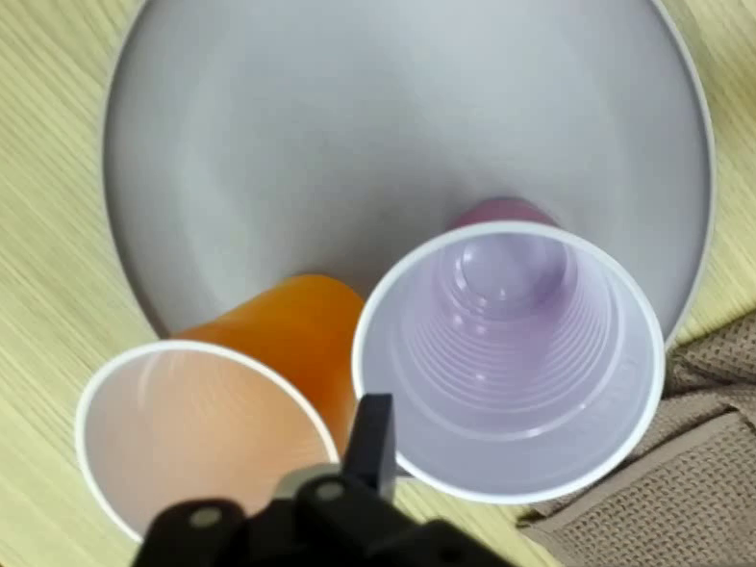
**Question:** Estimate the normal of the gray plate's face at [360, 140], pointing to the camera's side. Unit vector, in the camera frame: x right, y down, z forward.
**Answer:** [-0.20, 0.28, -0.94]

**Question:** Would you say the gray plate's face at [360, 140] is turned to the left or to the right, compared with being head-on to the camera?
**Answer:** to the left

